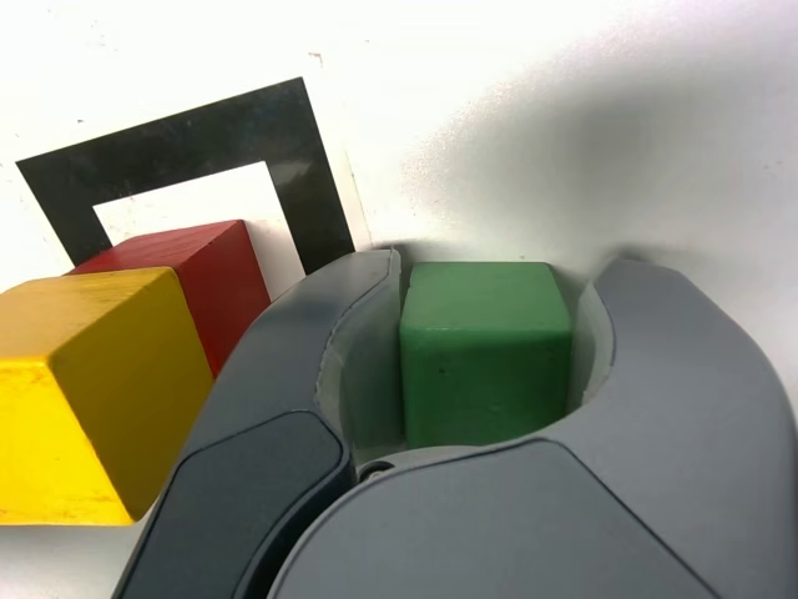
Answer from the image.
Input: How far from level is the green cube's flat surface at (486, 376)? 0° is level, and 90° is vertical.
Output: 3°
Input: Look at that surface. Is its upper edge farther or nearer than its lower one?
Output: nearer
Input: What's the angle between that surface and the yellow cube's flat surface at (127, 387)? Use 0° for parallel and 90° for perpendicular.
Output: 88°
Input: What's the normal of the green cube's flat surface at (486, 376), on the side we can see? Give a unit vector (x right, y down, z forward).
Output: [-0.10, 0.40, -0.91]
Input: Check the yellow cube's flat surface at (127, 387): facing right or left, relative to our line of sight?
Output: right
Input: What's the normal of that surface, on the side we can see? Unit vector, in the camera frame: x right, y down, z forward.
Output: [0.98, -0.11, -0.19]
